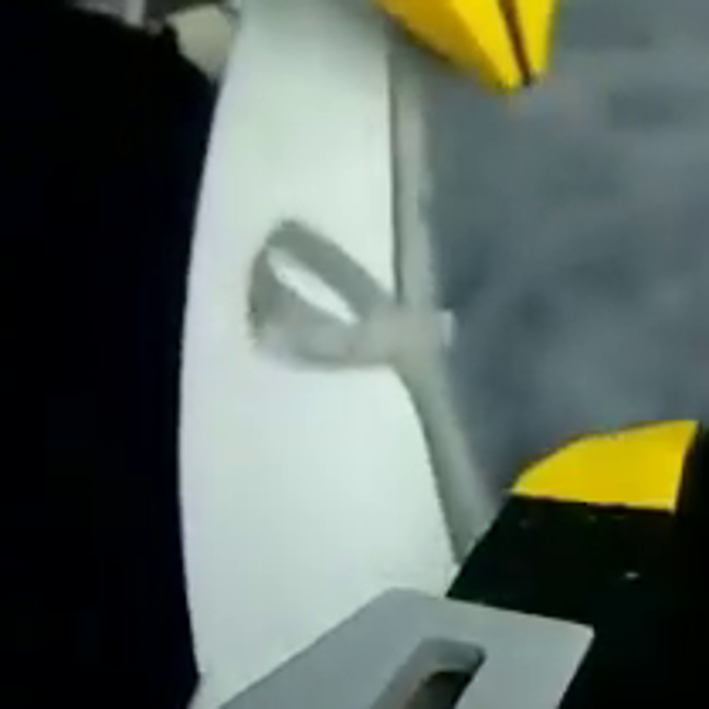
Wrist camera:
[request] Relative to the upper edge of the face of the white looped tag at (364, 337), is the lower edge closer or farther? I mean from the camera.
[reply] Closer.
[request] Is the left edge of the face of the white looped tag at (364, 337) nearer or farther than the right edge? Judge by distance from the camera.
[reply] Farther.
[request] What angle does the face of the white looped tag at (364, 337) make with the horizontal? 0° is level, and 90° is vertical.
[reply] 4 deg.
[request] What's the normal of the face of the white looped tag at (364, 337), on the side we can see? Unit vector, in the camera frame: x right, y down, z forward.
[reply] (-0.24, -0.44, -0.87)
